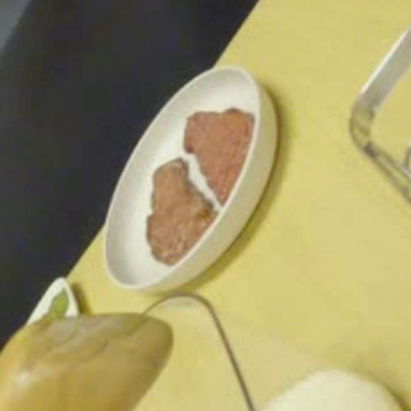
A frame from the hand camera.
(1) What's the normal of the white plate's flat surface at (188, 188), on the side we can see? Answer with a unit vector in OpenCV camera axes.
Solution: x=-0.74, y=-0.39, z=-0.55
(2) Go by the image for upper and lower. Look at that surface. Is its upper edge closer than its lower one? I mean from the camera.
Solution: no
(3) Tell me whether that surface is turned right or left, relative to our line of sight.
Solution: left
